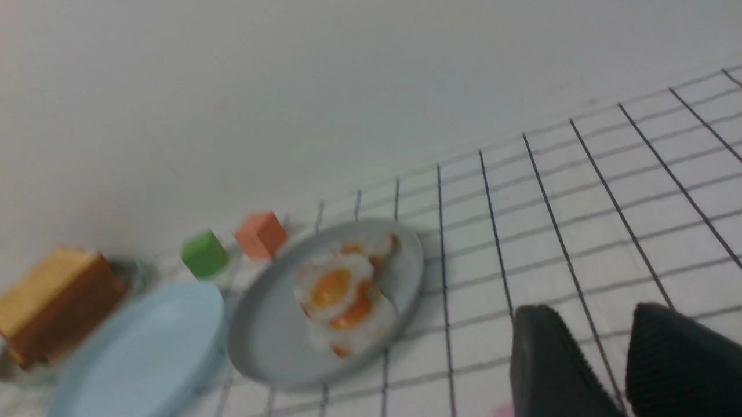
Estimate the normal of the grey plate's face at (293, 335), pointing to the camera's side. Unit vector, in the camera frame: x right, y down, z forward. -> (-0.45, -0.74, -0.50)
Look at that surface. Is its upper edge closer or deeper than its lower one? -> Deeper.
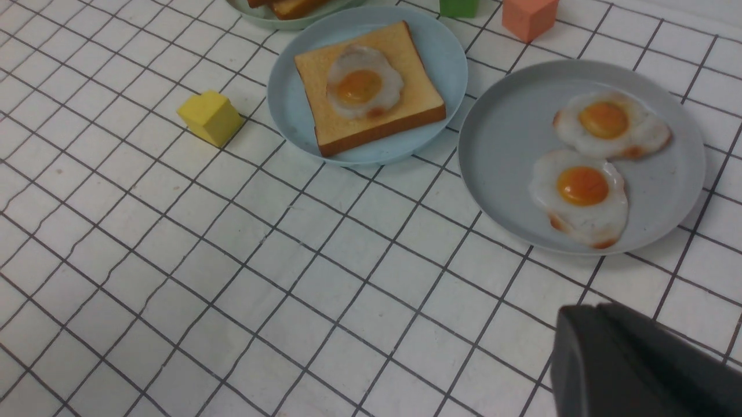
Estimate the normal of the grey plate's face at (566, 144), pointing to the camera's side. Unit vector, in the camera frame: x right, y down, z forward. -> (-0.20, -0.47, -0.86)
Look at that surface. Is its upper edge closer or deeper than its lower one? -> Deeper.
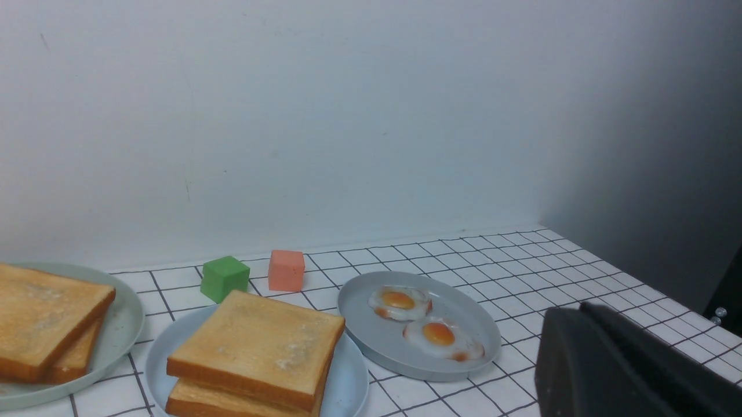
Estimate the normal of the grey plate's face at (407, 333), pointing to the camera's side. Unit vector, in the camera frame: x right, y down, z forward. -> (0.18, -0.90, -0.39)
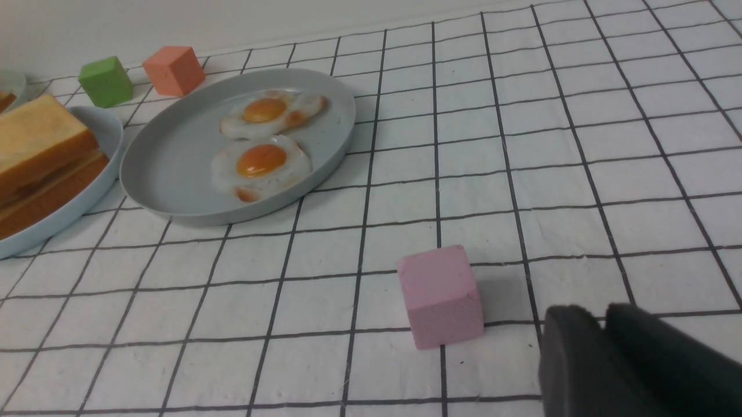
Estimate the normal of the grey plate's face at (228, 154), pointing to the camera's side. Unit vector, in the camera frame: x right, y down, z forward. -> (-0.25, -0.69, -0.67)
